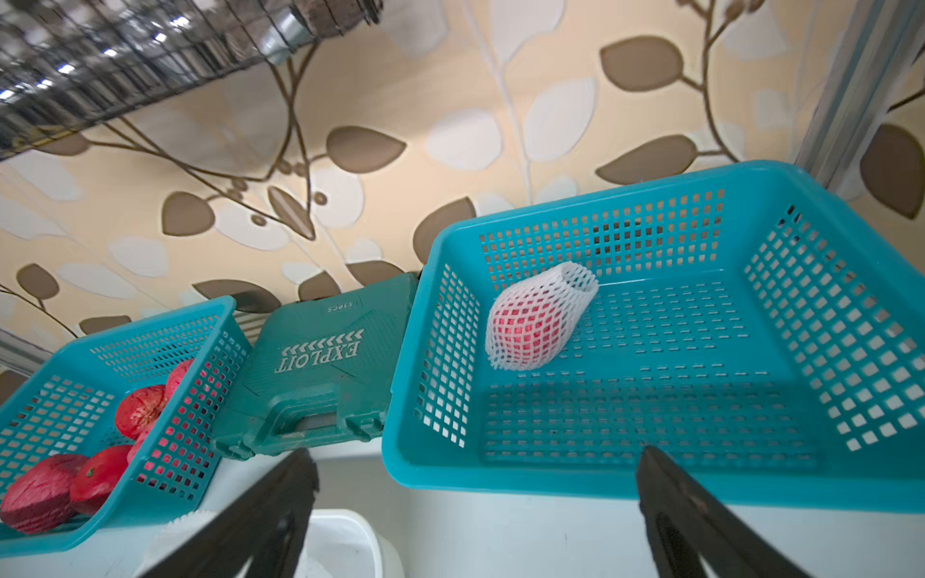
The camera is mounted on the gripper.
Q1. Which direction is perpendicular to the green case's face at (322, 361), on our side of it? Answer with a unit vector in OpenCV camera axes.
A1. (-0.32, -0.64, -0.70)

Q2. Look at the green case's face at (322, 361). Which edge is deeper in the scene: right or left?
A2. the left edge

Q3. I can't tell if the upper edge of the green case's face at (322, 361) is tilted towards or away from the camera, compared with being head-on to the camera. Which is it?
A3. away from the camera

